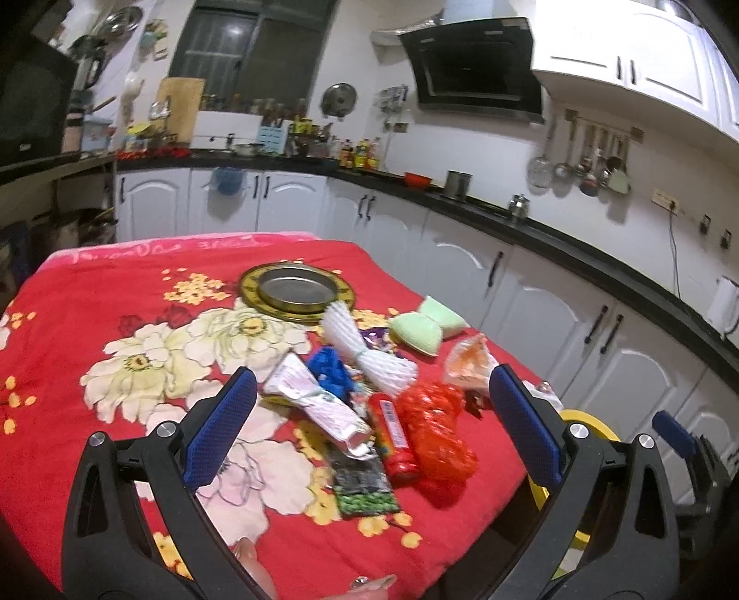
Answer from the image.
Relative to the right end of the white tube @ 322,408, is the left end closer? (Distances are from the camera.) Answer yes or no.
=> no
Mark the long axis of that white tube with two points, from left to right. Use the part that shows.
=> 276,365 and 370,447
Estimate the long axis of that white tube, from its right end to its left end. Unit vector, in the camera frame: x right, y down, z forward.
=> (-0.76, -0.44, 0.47)
